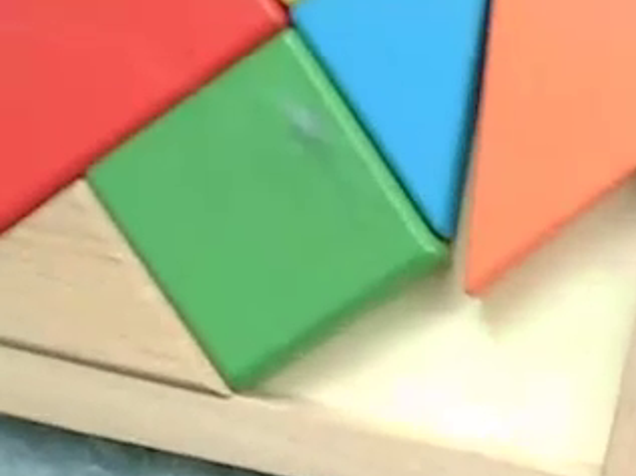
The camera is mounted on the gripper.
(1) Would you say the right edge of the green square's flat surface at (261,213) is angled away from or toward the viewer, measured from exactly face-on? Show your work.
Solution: Normal (right, down, forward): [-0.42, -0.01, -0.91]
Result: Toward
